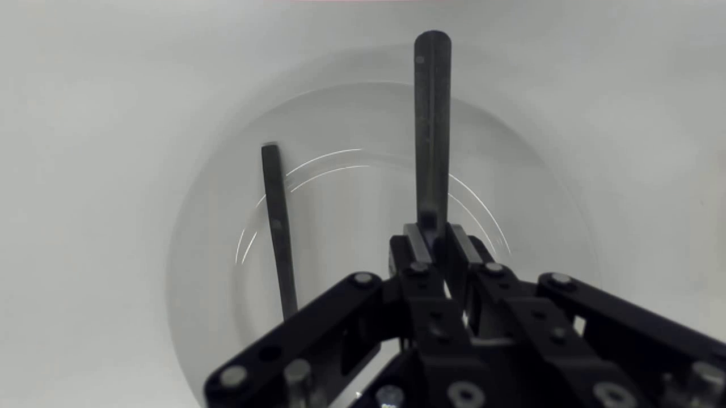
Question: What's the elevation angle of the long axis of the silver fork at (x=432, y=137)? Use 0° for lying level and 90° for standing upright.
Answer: 4°

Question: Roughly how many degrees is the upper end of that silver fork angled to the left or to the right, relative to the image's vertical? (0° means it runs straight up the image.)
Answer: 0°

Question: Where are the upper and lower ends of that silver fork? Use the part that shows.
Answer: (x=432, y=30) and (x=431, y=236)

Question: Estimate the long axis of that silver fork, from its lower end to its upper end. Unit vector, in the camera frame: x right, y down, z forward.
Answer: x=-0.01, y=-0.99, z=-0.10

